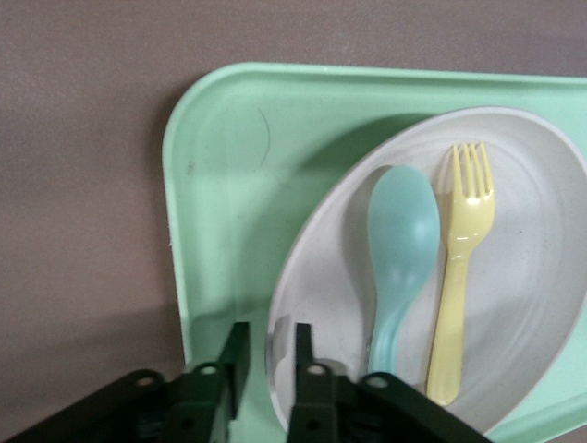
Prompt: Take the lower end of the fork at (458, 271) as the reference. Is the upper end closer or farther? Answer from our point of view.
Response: Closer.

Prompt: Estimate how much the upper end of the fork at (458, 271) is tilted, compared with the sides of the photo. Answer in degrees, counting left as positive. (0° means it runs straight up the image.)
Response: -9

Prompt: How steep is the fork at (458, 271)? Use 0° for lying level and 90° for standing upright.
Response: 4 degrees.

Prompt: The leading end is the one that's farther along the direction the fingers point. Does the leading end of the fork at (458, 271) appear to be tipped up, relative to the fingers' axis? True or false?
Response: False.

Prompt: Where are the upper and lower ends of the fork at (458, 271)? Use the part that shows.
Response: (479, 143) and (437, 403)

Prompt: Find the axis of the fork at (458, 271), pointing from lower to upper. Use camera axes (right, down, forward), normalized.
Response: (-0.05, -0.92, -0.39)

